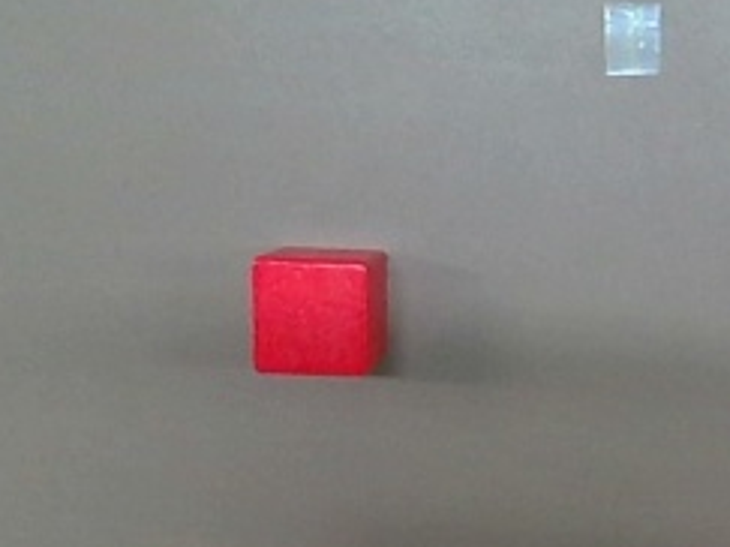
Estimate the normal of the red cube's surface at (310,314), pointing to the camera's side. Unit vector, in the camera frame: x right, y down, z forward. x=-0.17, y=0.13, z=-0.98
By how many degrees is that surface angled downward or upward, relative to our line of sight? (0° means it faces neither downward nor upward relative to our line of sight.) 9 degrees downward
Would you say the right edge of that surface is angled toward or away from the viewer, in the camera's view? toward the viewer
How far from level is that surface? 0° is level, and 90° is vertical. 1 degree
